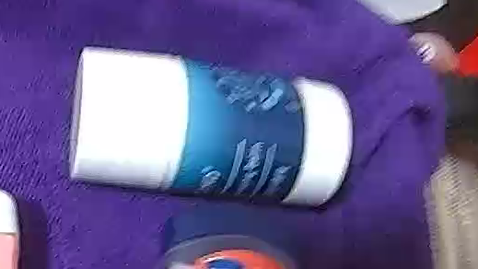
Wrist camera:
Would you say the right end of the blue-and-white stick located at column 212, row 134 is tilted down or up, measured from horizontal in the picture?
Down.

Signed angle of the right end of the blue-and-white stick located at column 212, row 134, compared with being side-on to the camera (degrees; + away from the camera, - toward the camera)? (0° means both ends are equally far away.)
17

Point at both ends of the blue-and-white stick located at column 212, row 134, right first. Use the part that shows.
column 351, row 157 and column 71, row 116

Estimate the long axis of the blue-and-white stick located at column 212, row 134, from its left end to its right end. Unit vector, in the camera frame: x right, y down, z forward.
[0.94, 0.13, 0.32]

